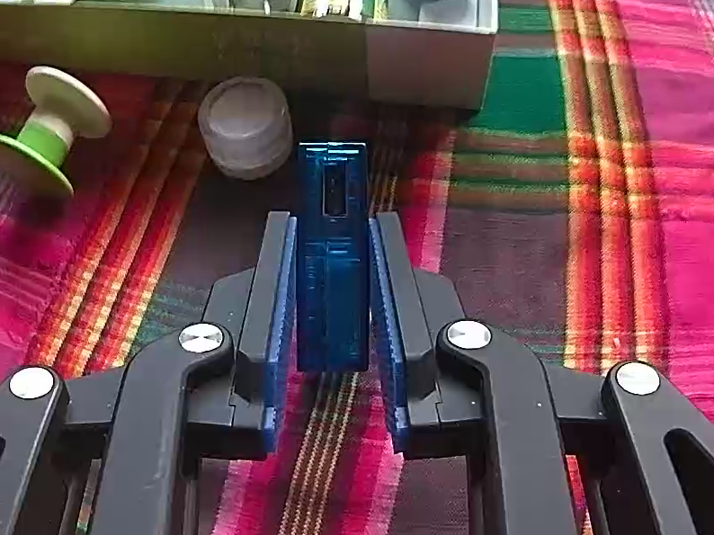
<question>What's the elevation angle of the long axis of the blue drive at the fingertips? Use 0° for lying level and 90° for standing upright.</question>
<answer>38 deg</answer>
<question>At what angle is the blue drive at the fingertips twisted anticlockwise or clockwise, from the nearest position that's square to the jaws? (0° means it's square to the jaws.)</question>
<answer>2 deg clockwise</answer>
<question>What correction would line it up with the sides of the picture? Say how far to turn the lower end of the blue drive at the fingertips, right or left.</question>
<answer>turn it 3 deg right</answer>
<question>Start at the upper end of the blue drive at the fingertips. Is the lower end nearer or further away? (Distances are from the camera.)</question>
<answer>further away</answer>
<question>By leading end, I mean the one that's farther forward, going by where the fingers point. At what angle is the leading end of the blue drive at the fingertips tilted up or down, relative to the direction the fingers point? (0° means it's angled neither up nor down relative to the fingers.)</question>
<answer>71 deg up</answer>
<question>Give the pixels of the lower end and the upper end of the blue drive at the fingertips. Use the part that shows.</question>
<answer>x=328, y=373 and x=338, y=142</answer>
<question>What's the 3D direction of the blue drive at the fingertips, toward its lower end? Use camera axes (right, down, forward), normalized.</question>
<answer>(-0.05, 0.97, 0.25)</answer>
